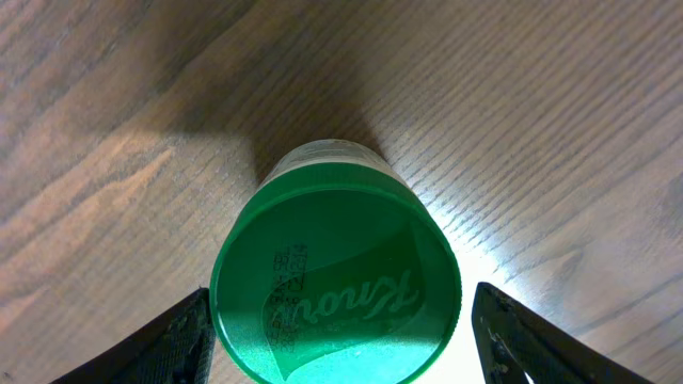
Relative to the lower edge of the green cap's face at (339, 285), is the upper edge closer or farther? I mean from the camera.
Closer.
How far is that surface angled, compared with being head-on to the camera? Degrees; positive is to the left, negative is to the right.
-1
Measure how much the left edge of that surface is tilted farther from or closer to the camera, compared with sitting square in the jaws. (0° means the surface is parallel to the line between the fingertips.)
1 degree closer.
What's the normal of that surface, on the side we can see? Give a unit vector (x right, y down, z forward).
(0.02, 0.18, -0.98)
